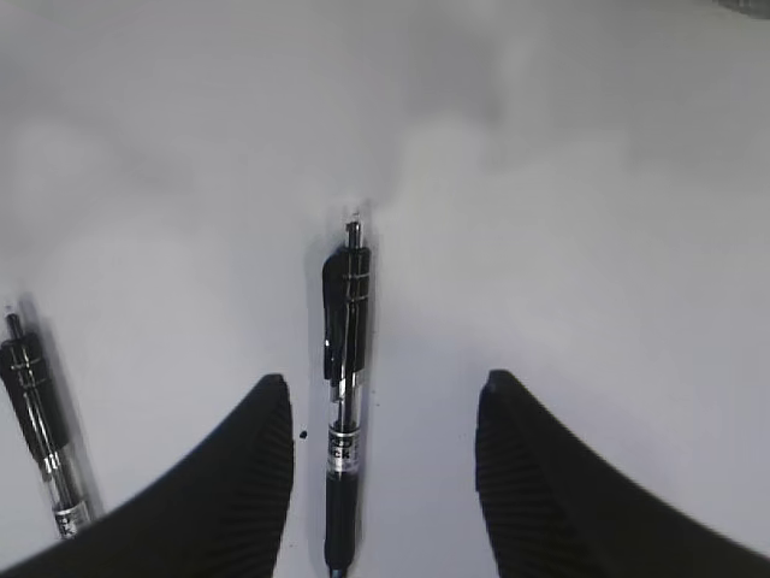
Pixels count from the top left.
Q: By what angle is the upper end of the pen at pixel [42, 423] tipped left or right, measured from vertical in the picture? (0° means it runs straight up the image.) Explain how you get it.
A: Ends: upper [7, 314]; lower [78, 533]
Result: Left by 18°.
